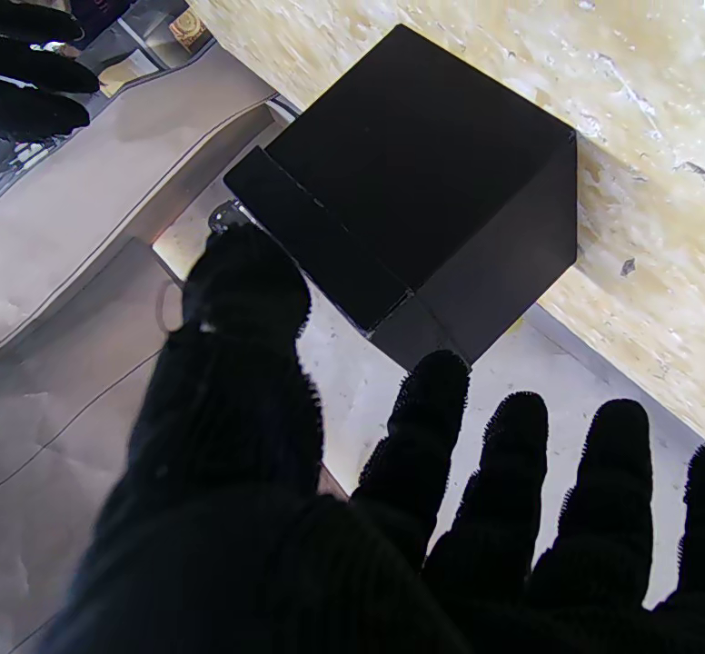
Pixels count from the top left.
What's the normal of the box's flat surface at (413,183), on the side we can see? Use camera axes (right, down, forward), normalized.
x=-0.38, y=-0.33, z=-0.86

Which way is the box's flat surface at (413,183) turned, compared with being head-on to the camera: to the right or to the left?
Left.

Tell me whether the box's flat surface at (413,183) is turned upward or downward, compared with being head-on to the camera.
Up.

